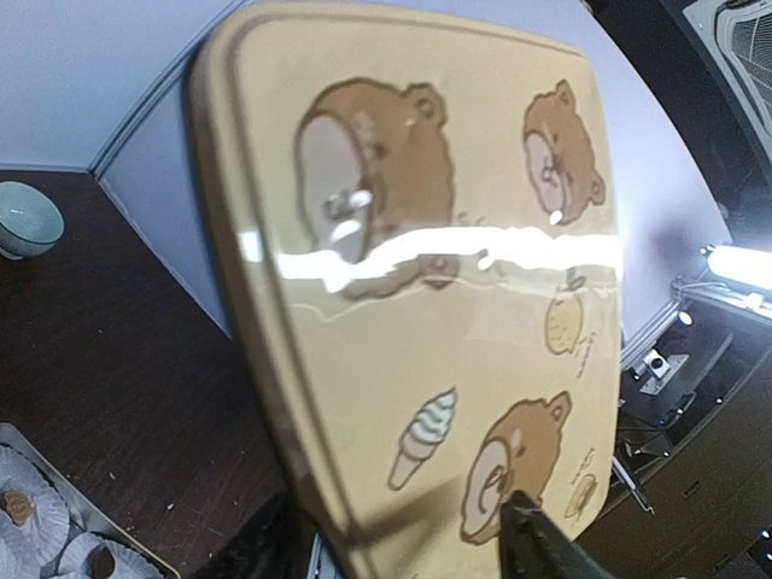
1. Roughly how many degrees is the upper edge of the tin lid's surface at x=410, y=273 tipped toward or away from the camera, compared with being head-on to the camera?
5° toward
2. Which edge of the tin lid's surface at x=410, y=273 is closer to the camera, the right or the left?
left
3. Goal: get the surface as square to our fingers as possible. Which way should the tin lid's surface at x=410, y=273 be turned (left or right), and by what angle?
turn it 38° left
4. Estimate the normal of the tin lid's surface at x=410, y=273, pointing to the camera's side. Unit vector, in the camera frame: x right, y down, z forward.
(0.57, 0.10, -0.81)
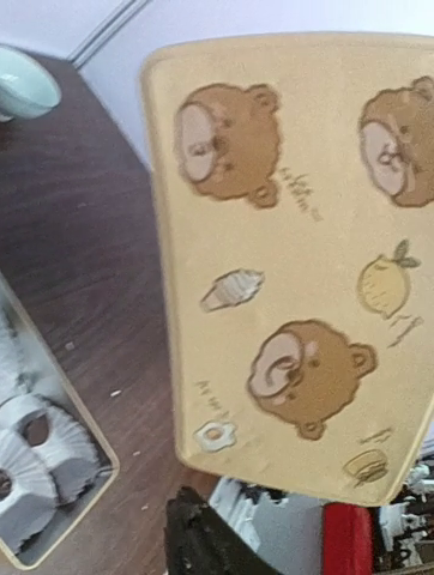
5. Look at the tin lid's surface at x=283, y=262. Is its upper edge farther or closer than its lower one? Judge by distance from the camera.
closer
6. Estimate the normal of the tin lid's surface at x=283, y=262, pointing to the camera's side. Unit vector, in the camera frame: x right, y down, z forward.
(-0.27, 0.40, -0.88)
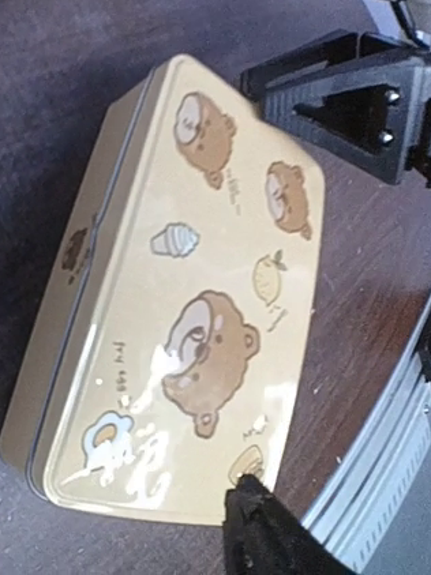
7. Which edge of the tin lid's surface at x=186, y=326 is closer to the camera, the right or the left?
left
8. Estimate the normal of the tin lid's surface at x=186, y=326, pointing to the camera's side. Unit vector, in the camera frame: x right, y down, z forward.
(0.69, -0.07, -0.72)
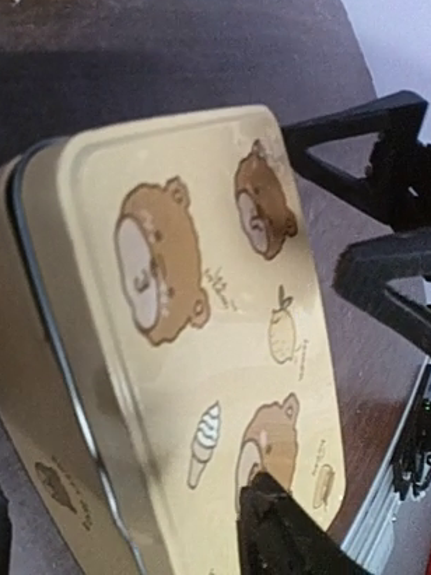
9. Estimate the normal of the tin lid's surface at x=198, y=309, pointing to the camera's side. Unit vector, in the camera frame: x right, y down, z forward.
(0.83, -0.02, -0.56)
